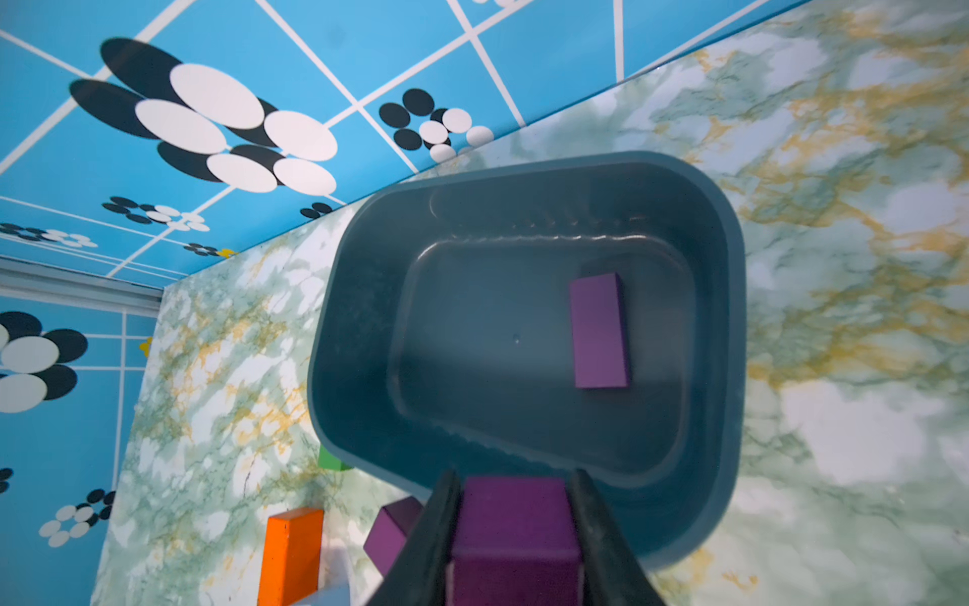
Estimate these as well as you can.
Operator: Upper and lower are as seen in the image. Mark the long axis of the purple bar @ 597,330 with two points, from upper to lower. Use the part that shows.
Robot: 592,275 and 603,387
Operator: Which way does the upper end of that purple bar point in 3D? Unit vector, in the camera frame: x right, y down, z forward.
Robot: x=-0.01, y=-0.97, z=0.24
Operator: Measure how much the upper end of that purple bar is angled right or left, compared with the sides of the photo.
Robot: 5 deg left
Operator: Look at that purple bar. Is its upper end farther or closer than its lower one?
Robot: Farther
